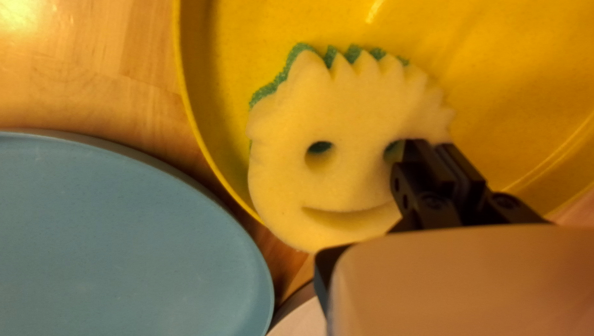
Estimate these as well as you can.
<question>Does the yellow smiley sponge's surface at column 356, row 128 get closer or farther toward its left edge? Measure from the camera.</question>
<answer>Closer.</answer>
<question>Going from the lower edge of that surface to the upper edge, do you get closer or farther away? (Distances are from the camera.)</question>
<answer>Closer.</answer>
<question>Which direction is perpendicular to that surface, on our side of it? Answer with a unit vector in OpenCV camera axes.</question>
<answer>[0.14, 0.42, -0.90]</answer>
